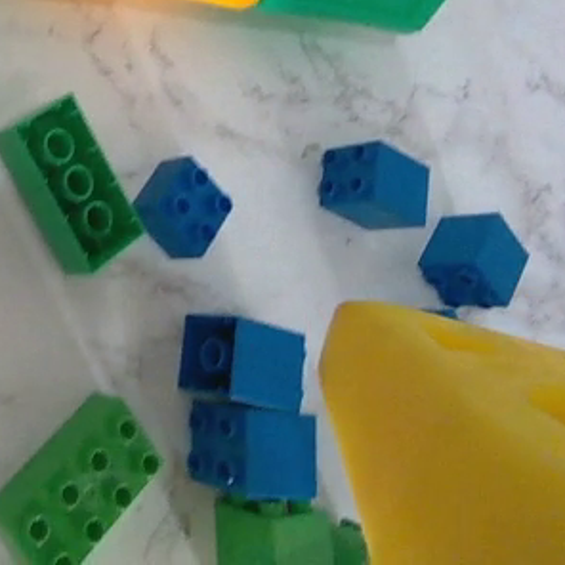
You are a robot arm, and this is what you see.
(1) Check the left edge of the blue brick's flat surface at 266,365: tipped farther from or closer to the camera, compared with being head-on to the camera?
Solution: Closer to the camera.
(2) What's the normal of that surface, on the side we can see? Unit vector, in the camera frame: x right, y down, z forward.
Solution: [0.74, -0.03, -0.67]
